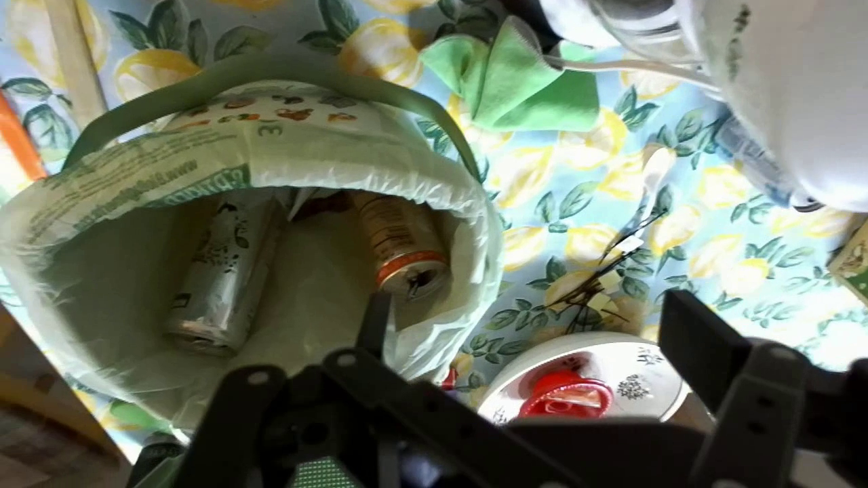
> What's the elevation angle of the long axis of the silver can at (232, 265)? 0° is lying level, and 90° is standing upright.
58 degrees
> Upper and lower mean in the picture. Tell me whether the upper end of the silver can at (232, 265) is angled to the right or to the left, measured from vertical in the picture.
right
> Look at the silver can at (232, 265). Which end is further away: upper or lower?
upper
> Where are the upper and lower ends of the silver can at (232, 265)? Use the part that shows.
(265, 181) and (198, 354)
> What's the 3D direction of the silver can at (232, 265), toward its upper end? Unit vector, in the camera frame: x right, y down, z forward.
x=0.19, y=-0.89, z=0.41
